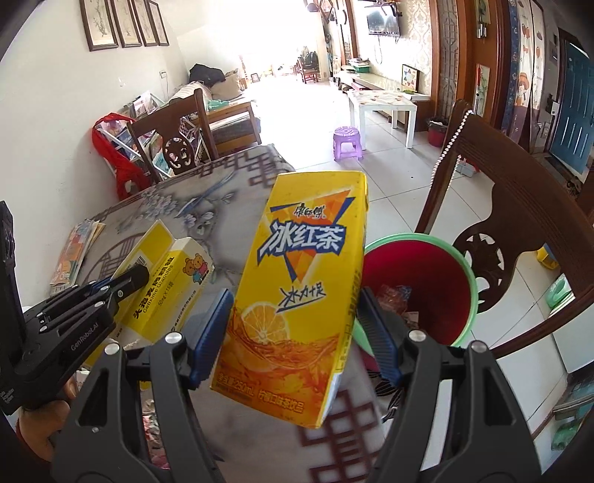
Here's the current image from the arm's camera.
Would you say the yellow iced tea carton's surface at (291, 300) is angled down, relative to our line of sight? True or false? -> false
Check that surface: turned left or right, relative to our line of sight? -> left
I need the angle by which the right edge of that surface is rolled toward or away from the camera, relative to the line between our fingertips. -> 19° toward the camera
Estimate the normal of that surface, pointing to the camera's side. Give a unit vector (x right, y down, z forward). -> [-0.31, -0.43, -0.85]
